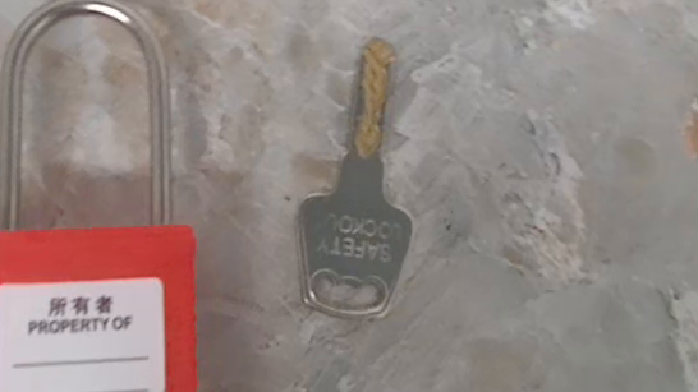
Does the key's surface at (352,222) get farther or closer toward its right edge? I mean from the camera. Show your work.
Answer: Normal (right, down, forward): (0.19, -0.08, -0.98)
Result: farther
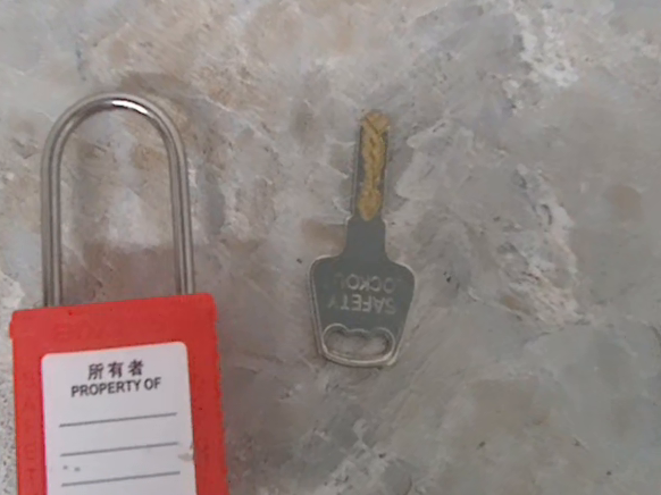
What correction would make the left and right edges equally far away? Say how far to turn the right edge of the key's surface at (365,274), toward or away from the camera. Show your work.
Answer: Normal (right, down, forward): (0.09, -0.10, -0.99)
Result: turn it 8 degrees toward the camera
